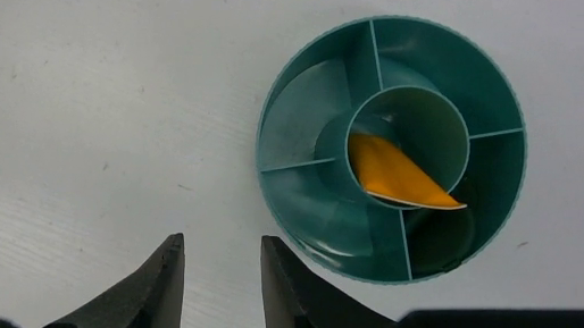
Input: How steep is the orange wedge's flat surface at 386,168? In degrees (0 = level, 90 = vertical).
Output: 61 deg
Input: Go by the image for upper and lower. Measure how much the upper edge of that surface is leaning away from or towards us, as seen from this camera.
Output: 63 deg away
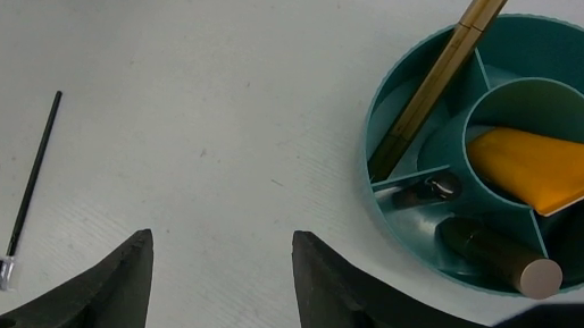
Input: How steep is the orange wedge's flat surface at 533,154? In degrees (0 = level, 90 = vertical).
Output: 62 deg
